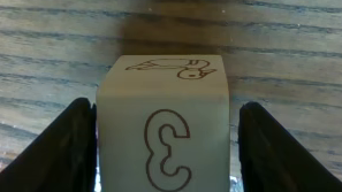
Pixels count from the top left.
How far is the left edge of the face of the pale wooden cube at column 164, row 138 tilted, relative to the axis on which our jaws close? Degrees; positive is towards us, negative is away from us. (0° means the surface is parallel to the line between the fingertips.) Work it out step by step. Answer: Normal (right, down, forward): [-0.06, 0.28, -0.96]
Line between the fingertips: [1.00, 0.01, -0.02]
Result: -2
